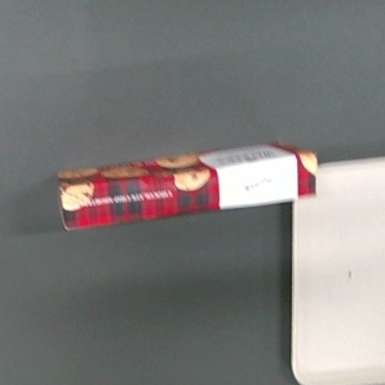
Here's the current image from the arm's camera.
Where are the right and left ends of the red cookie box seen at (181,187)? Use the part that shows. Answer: (317,165) and (60,207)
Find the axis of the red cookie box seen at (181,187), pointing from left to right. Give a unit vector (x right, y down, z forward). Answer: [0.96, -0.15, 0.24]
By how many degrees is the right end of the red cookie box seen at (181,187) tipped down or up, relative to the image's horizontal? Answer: 9 degrees up
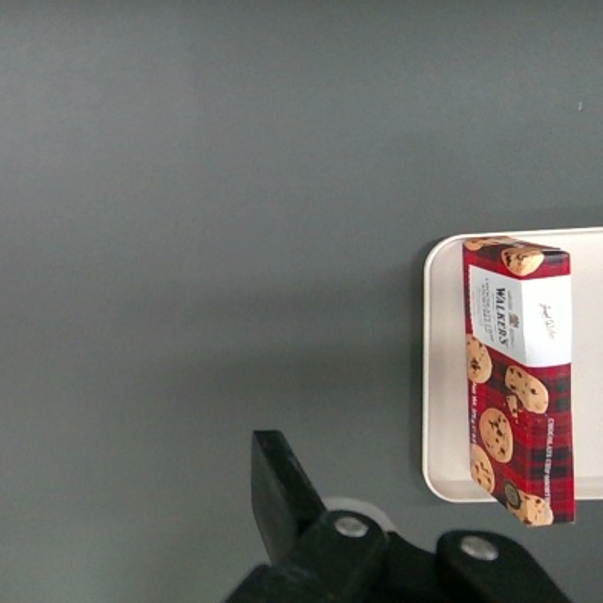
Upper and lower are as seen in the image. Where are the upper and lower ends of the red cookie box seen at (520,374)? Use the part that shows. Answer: (515,236) and (525,523)
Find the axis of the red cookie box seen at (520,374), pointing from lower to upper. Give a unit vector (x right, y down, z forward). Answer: [-0.04, -0.98, -0.19]
